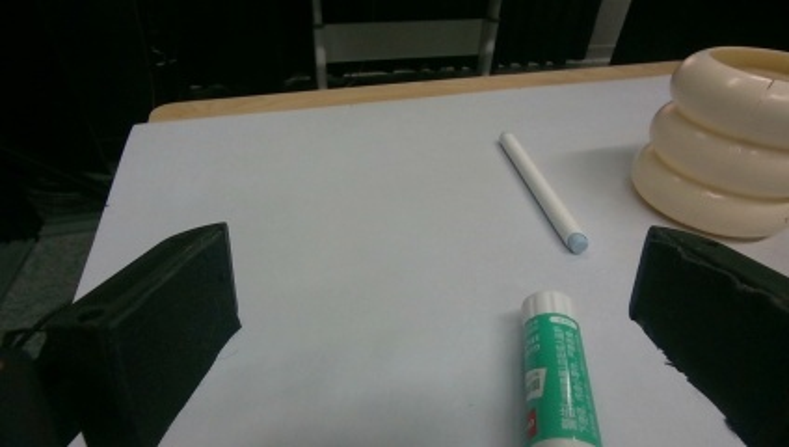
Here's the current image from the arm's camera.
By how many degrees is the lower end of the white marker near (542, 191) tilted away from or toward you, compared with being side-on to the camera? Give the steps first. Ends: lower (582, 251); upper (503, 133)
Axis, upper to lower (right, down, forward): (0.10, 0.63, -0.77)
Result: toward by 49°
